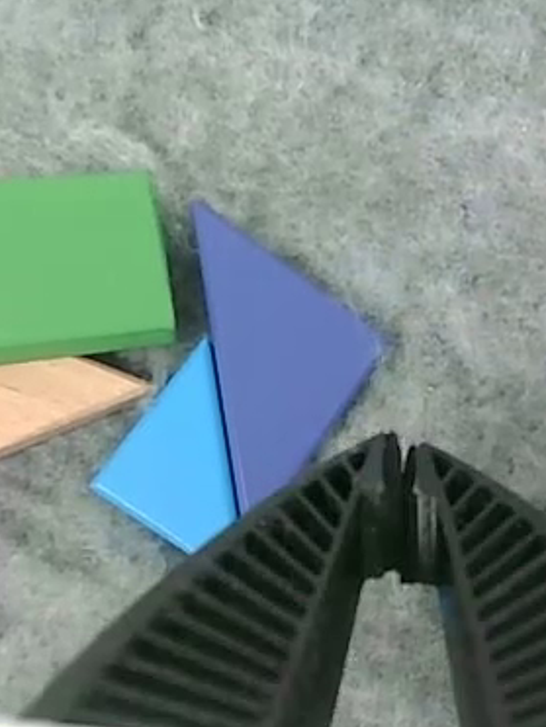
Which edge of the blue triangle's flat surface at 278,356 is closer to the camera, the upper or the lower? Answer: Lower.
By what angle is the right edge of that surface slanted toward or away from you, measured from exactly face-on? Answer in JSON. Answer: {"direction": "toward", "degrees": 1}
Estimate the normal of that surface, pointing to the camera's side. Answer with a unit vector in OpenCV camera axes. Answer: (-0.02, -0.21, -0.98)
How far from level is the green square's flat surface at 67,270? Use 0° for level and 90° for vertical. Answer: 6°.
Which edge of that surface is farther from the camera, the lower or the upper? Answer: Upper.
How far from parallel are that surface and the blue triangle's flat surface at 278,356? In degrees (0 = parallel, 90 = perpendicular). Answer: 6°.
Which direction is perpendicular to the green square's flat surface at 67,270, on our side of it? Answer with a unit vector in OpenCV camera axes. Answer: (0.01, -0.31, -0.95)
